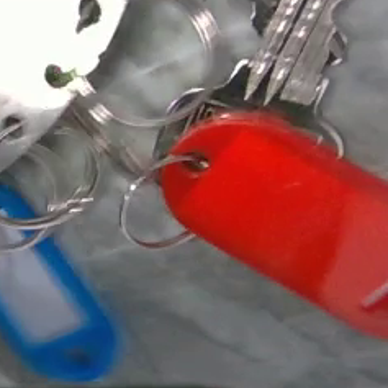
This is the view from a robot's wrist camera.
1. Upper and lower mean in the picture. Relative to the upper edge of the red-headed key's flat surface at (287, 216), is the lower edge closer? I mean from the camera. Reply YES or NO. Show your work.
Normal (right, down, forward): (-0.10, 0.35, -0.93)
Result: NO
